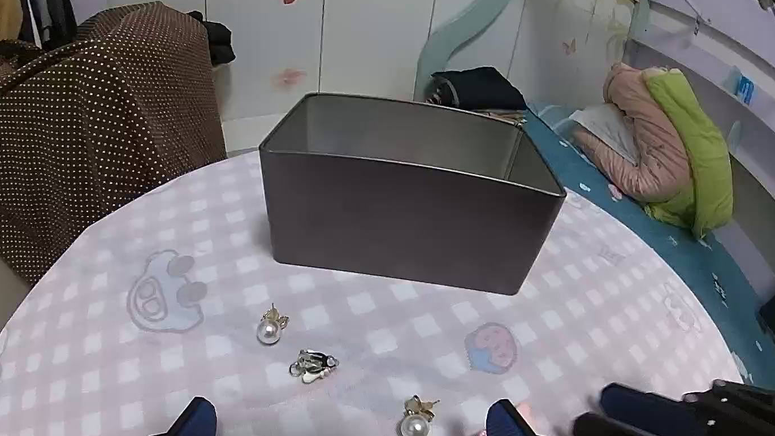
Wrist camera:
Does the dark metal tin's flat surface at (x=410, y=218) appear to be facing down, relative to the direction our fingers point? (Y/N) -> Y
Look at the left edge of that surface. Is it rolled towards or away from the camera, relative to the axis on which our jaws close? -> away
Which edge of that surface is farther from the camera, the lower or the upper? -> lower
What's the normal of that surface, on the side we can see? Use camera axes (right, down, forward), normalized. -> [-0.07, 0.58, -0.81]
